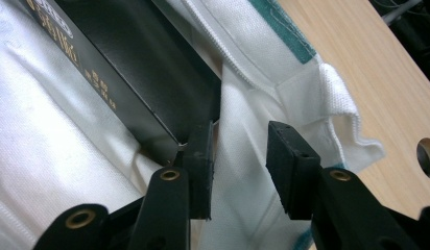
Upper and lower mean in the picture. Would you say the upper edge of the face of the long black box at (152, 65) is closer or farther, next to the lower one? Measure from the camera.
farther

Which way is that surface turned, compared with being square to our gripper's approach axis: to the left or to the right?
to the right

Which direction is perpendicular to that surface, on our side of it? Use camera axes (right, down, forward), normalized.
(0.29, -0.22, -0.93)

